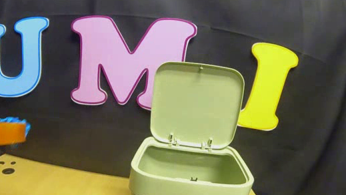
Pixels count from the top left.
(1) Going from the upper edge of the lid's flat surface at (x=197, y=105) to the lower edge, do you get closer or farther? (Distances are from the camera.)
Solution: Farther.
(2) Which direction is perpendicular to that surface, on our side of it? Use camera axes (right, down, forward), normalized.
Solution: (-0.05, 0.17, -0.98)
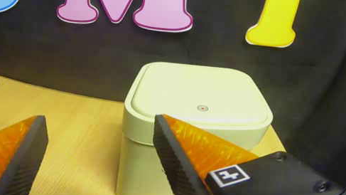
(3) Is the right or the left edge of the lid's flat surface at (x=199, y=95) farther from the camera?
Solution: The right edge.
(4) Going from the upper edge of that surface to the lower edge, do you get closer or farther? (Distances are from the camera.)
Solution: Closer.
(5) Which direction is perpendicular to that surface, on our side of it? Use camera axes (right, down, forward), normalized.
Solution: (0.16, -0.84, -0.51)
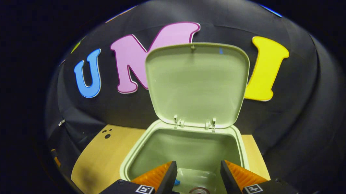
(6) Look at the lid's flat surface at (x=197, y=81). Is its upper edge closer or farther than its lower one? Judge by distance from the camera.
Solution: Closer.
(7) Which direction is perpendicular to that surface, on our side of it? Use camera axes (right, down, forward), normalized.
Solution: (-0.33, 0.41, -0.85)
